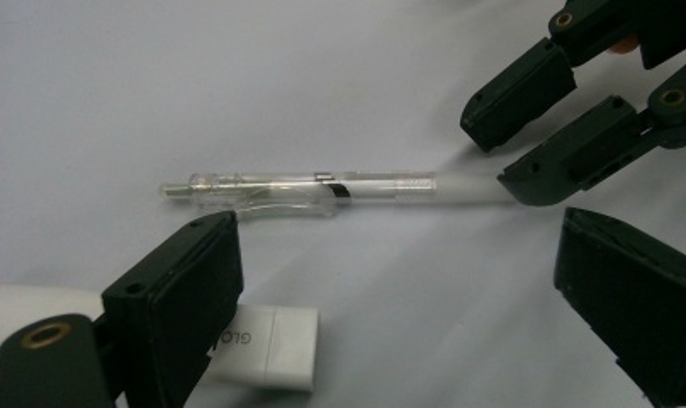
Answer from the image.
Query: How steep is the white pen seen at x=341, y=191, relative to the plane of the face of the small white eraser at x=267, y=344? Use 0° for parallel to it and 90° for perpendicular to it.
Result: 0°
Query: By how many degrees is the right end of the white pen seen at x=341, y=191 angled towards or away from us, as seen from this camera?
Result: 2° away
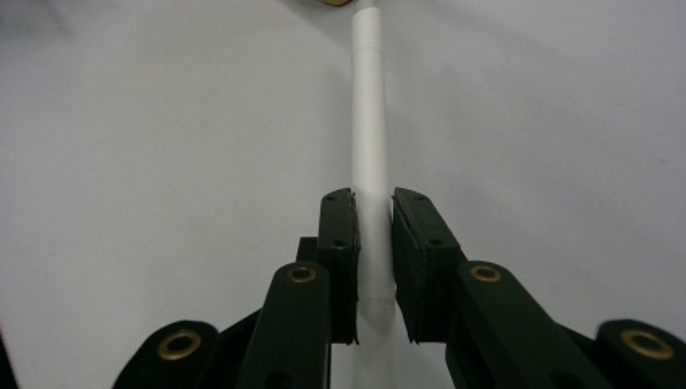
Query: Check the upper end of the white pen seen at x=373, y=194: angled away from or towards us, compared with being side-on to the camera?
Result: Away
